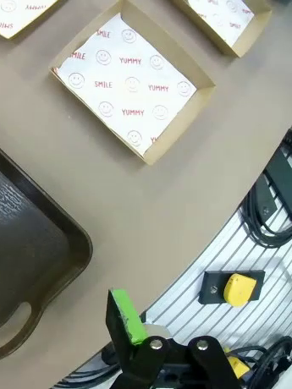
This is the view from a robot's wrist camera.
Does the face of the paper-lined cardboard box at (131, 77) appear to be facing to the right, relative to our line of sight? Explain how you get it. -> Normal (right, down, forward): x=0.38, y=0.06, z=-0.92
Result: yes
